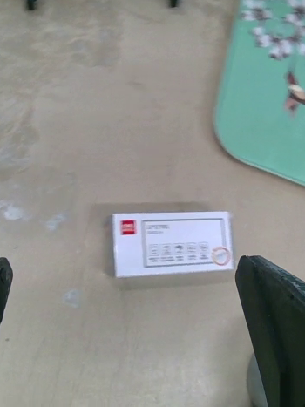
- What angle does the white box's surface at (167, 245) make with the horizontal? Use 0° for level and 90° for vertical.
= 0 deg
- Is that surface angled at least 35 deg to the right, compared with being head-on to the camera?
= no
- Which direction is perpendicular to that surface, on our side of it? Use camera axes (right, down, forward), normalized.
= [0.28, -0.15, -0.95]
